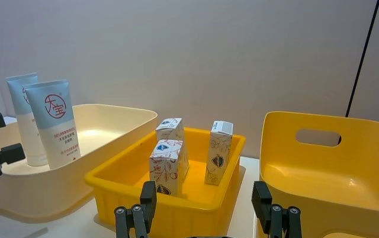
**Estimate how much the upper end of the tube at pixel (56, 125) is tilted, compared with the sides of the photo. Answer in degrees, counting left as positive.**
15

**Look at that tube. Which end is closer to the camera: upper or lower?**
the upper end

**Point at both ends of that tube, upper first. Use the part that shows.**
(44, 81) and (66, 165)

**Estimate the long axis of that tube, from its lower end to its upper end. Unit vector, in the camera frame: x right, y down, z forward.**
[0.02, -0.93, -0.37]

